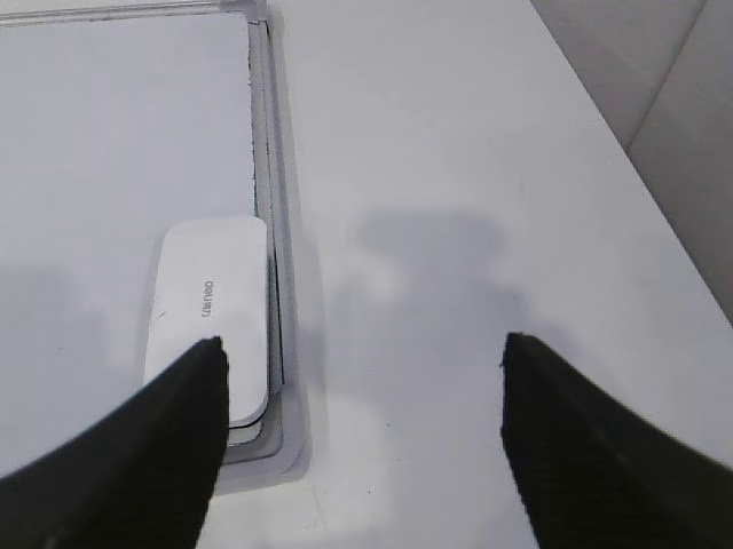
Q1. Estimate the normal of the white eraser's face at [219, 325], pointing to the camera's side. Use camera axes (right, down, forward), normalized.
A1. x=0.08, y=-0.53, z=-0.84

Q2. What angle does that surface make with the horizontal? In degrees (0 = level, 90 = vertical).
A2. 3 deg.

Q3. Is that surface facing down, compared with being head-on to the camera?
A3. No.

